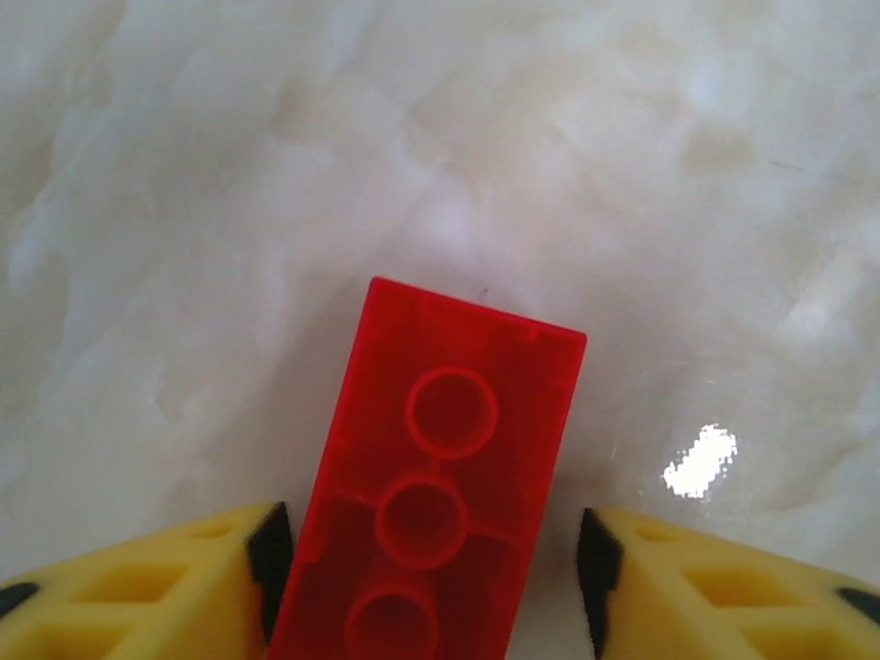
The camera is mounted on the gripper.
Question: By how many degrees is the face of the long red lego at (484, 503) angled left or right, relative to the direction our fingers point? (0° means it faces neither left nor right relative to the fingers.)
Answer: Left by 2°

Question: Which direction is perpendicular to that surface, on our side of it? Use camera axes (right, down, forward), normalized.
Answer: (-0.02, -0.03, -1.00)

